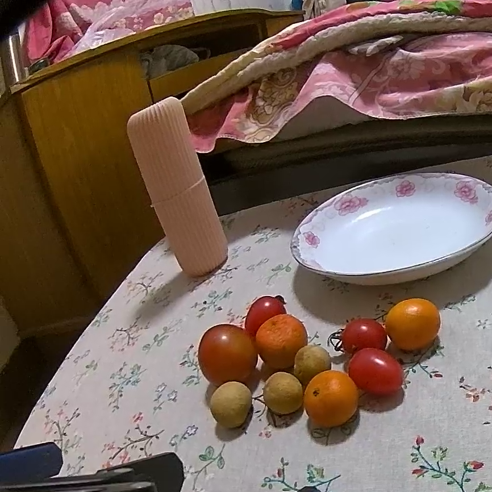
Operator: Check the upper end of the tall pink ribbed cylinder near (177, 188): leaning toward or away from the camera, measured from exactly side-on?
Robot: Toward.
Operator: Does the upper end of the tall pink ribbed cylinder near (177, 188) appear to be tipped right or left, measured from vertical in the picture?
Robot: Left.
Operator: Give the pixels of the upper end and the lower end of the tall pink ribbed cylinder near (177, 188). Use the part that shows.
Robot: (152, 104) and (209, 272)
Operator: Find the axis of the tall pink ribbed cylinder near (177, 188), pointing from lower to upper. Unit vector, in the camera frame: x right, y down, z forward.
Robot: x=-0.33, y=-0.86, z=-0.39
